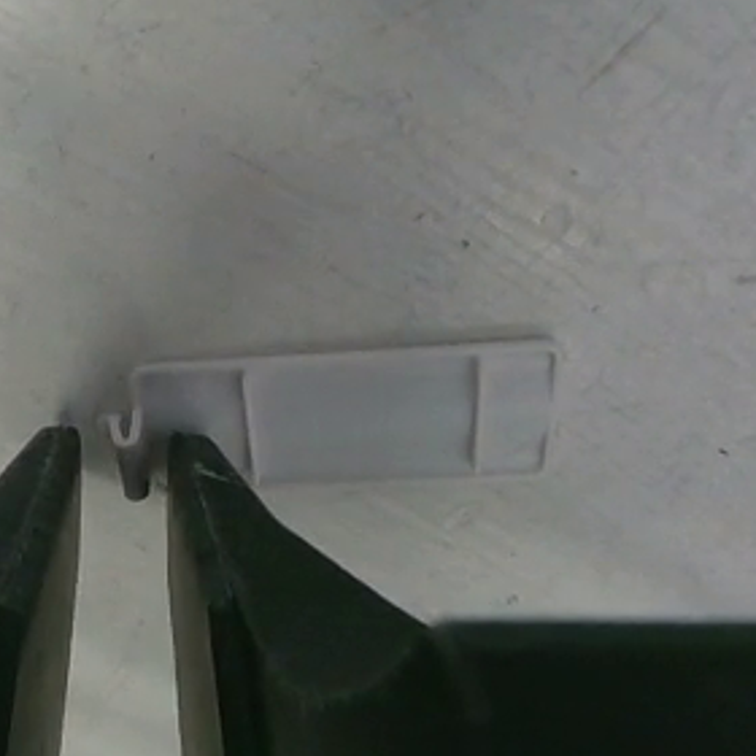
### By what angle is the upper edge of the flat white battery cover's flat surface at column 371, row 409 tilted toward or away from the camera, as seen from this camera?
toward the camera by 42 degrees

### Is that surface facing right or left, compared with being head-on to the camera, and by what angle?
right by 6 degrees

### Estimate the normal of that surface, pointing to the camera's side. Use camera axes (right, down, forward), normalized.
x=0.09, y=0.65, z=-0.76

